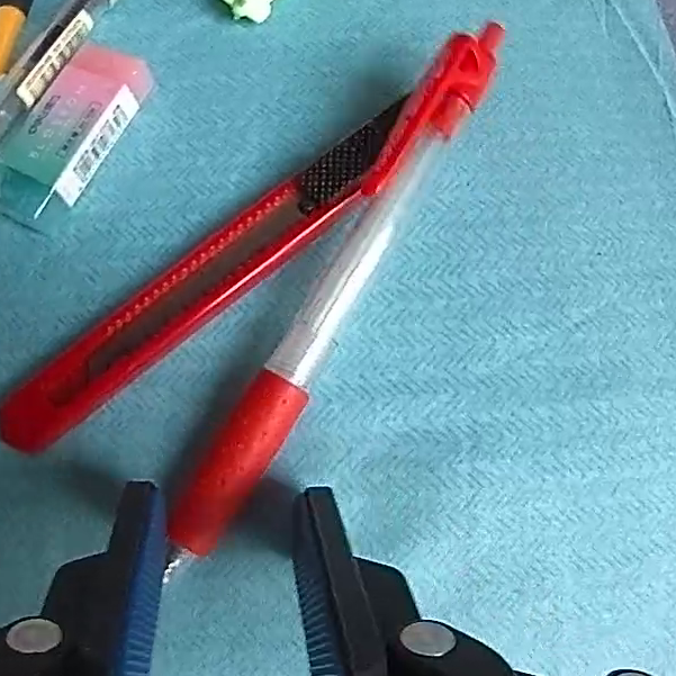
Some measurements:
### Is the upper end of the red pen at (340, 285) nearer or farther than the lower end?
Farther

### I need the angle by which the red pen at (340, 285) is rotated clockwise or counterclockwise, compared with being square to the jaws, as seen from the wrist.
33 degrees clockwise

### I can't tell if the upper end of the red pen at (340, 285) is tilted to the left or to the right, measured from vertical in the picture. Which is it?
To the right

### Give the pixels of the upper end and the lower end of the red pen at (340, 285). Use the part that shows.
(486, 17) and (184, 549)

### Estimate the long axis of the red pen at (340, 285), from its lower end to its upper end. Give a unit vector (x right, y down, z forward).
x=0.48, y=-0.85, z=0.24

